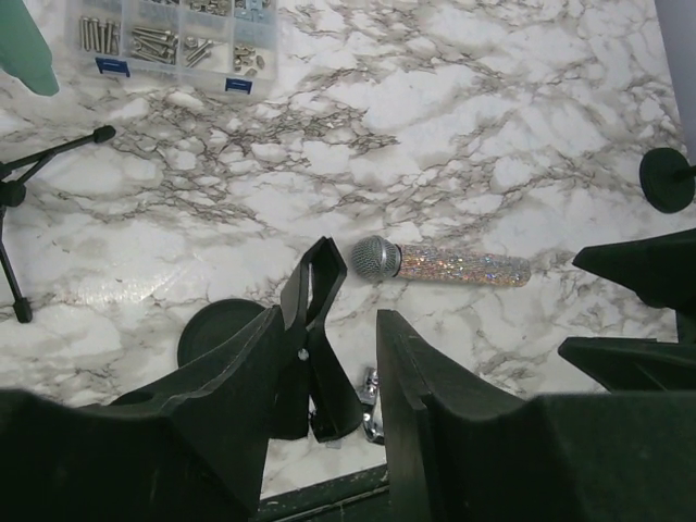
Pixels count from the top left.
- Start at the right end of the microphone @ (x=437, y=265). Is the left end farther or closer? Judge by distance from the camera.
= Closer.
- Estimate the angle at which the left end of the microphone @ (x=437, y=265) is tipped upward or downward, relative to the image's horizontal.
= Up by 5 degrees.
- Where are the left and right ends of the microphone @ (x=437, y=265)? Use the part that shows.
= (x=351, y=257) and (x=530, y=273)
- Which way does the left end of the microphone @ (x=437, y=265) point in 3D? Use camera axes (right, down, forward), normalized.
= (-0.92, -0.08, -0.39)
